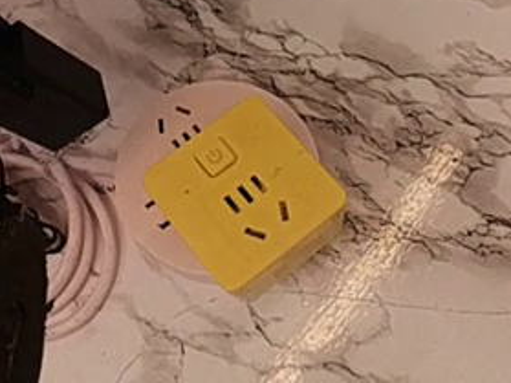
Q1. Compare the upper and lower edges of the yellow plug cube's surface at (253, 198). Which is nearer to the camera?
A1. Lower

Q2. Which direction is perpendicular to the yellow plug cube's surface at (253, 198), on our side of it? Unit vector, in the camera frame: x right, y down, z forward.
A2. x=-0.08, y=-0.25, z=-0.96

